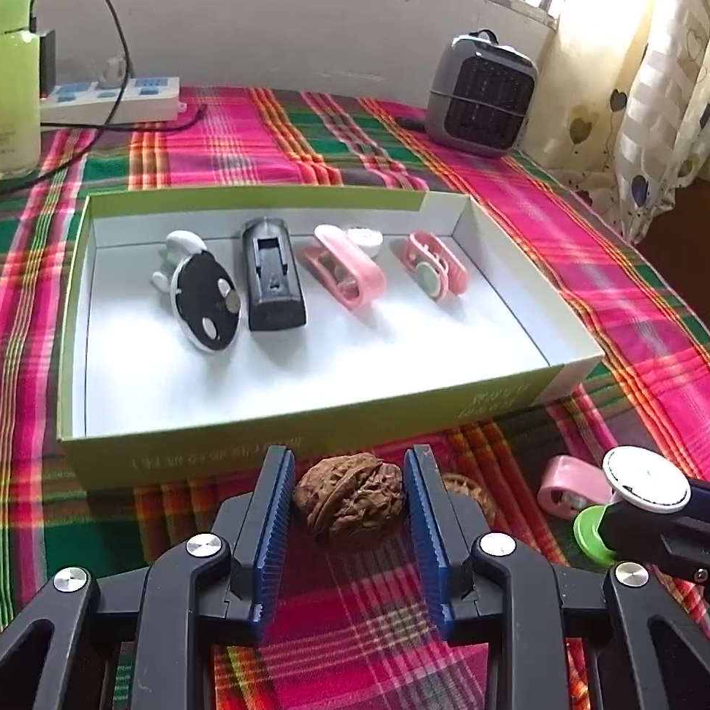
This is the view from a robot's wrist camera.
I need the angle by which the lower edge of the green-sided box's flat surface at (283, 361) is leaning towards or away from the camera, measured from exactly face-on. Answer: 39 degrees towards the camera.
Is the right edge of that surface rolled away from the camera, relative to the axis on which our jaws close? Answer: Yes.
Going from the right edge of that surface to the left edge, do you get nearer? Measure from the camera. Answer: Yes.
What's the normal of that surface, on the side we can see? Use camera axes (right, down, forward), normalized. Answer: x=0.25, y=-0.64, z=-0.73
